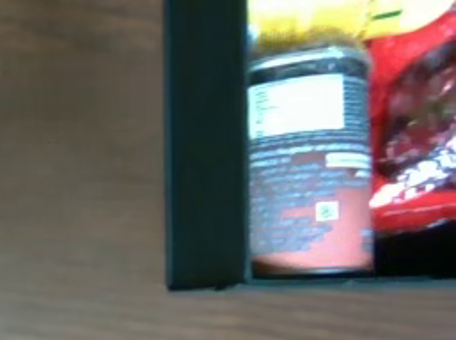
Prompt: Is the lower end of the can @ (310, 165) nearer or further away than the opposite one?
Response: Nearer.

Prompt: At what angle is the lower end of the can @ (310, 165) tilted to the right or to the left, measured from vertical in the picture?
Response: 2 deg left.

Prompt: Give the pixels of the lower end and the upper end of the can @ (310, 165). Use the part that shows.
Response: (307, 275) and (313, 46)

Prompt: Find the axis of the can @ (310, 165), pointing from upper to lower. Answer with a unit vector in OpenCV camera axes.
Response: [0.04, 0.98, -0.20]

